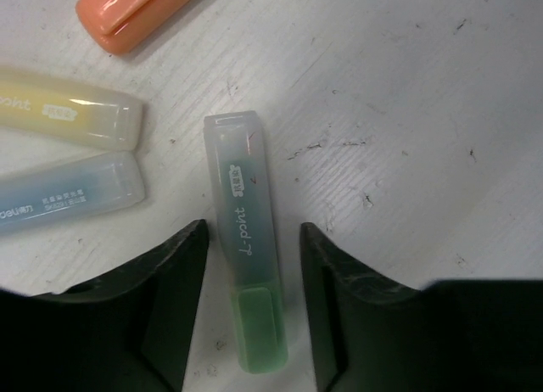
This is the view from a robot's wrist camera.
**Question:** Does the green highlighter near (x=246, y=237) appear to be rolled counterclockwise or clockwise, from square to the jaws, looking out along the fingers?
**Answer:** CCW

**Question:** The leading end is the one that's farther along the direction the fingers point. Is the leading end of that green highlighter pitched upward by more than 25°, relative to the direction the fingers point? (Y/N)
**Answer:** Y

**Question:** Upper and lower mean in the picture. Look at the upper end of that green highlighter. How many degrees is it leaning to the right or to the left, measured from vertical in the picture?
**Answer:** left by 7°

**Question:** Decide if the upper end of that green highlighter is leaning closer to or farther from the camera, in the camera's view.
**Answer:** closer

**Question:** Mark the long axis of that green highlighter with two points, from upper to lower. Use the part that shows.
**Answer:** (x=231, y=113) and (x=264, y=373)

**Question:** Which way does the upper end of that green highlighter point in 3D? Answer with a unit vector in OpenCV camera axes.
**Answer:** [-0.11, -0.98, -0.15]

